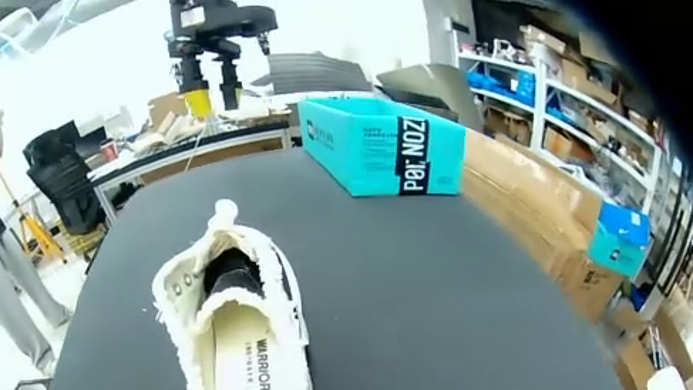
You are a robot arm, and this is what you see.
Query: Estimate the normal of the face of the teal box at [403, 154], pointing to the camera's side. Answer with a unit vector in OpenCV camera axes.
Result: [0.34, 0.39, -0.85]
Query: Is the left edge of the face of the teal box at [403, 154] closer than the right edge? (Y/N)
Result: Y
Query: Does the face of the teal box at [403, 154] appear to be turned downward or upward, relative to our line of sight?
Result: downward
